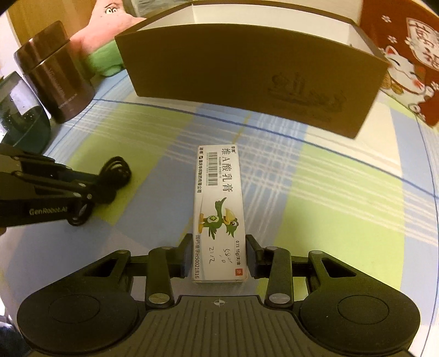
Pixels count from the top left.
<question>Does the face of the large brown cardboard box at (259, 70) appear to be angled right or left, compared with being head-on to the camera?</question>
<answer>Left</answer>
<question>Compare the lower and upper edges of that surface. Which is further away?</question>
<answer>Lower</answer>
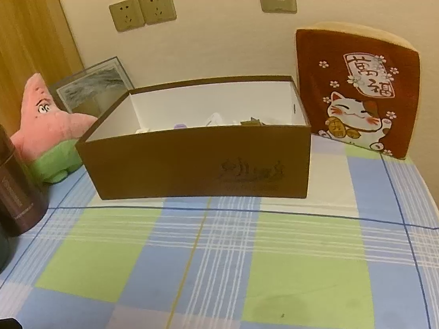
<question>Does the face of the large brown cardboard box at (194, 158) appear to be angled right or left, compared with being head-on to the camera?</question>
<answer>Left</answer>
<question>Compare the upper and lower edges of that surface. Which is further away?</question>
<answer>Lower</answer>
